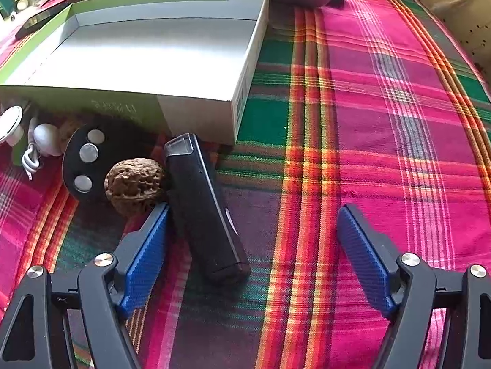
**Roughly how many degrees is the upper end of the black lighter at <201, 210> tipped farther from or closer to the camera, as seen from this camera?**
25° farther

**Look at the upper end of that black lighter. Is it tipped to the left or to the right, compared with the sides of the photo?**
left

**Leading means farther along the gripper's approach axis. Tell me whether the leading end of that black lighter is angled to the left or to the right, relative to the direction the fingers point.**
left

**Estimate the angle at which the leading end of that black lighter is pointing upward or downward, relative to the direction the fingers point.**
39° up

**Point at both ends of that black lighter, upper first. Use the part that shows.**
<176, 136> and <230, 283>

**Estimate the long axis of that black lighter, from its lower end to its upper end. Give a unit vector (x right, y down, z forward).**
x=-0.39, y=-0.82, z=0.41

